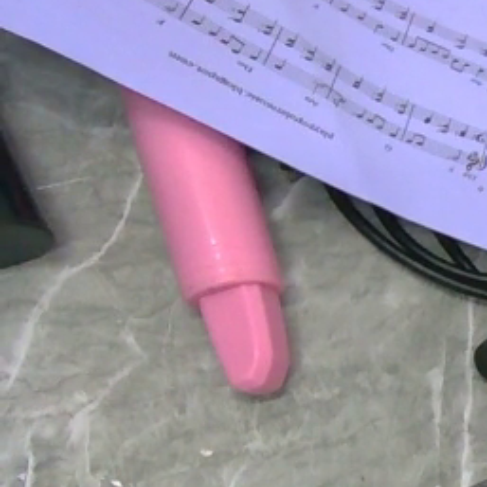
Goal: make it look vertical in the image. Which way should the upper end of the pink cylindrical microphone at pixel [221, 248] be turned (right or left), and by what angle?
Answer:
turn it 19 degrees right
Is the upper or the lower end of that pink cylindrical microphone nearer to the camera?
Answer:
lower
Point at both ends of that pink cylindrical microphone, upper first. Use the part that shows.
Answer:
[166, 86] and [270, 394]
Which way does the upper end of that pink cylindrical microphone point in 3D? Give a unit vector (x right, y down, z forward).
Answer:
[-0.22, -0.93, 0.30]
